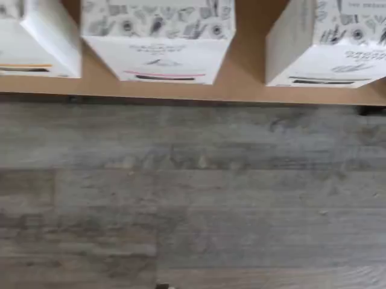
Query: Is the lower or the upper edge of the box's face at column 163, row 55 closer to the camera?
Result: Upper
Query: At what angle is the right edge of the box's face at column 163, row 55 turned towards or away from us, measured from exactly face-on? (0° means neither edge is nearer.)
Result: 3 deg towards
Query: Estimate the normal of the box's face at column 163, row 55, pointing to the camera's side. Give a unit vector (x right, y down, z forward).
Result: [0.00, 1.00, -0.05]
